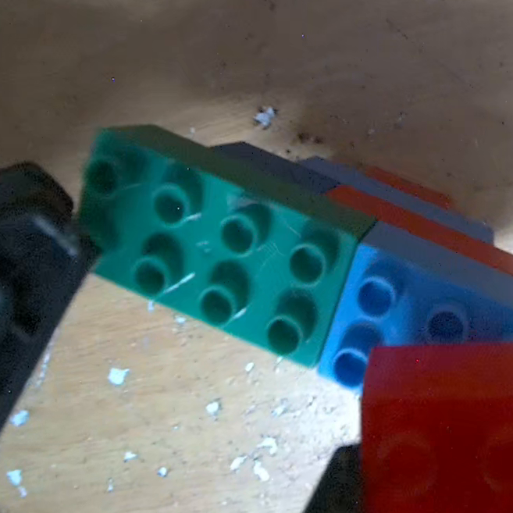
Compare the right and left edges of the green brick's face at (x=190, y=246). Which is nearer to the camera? right
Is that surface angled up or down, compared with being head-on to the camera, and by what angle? down by 12 degrees
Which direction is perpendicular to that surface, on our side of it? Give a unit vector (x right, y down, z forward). [-0.50, 0.19, -0.85]
